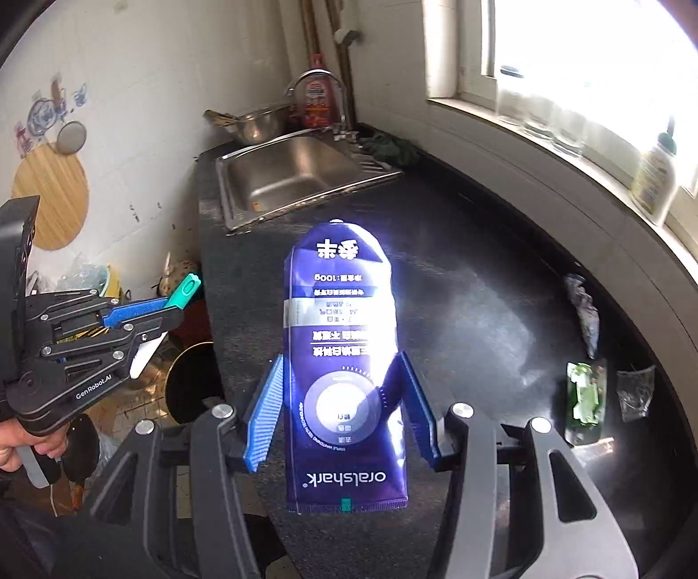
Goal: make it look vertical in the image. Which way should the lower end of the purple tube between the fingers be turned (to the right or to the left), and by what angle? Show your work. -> Ends: lower (348, 513); upper (338, 221)
Result: Turn it left by 2°
